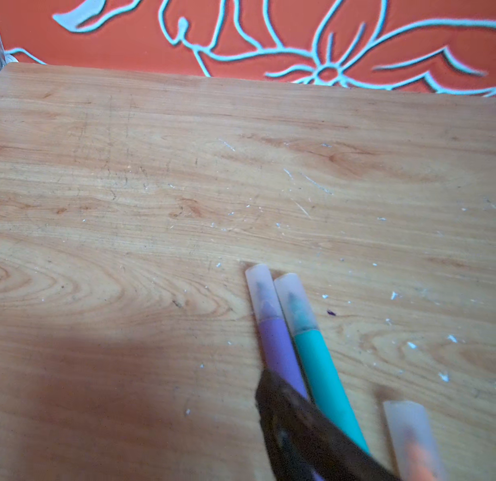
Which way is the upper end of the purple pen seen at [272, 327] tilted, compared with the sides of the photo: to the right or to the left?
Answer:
To the left.
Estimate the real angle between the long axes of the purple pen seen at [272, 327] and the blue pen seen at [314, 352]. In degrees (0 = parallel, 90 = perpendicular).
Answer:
0 degrees.
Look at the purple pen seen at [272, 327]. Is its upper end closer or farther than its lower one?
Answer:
Farther.
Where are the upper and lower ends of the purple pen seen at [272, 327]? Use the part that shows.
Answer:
[252, 265] and [296, 399]
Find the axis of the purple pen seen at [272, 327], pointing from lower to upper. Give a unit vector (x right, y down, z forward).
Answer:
(-0.24, -0.76, 0.60)
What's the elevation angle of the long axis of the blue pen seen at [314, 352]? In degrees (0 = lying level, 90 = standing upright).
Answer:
3 degrees.
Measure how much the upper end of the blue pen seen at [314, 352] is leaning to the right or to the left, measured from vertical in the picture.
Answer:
To the left by 22 degrees.
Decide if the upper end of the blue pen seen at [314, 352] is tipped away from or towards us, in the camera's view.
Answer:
Away from us.
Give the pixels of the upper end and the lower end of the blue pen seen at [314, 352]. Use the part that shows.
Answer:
[283, 275] and [354, 453]
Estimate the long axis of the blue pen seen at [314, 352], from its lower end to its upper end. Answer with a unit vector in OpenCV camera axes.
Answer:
(-0.24, -0.76, 0.60)
